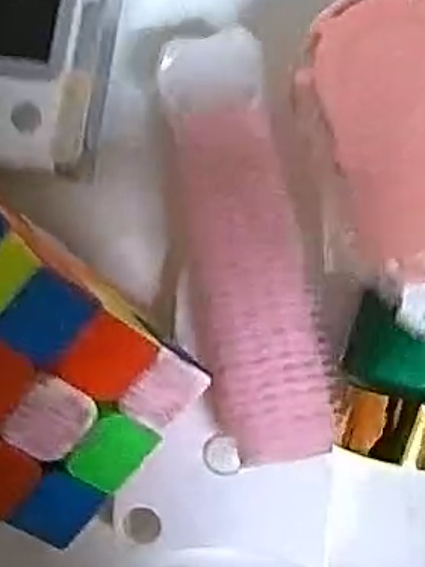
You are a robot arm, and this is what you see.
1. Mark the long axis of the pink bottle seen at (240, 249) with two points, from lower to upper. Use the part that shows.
(282, 463) and (200, 34)
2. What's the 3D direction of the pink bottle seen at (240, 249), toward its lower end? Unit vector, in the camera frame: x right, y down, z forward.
(0.17, 0.96, -0.23)
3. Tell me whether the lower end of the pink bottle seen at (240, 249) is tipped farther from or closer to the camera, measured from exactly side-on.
Closer to the camera.
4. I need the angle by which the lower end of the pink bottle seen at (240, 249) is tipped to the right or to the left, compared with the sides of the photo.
11° to the right.
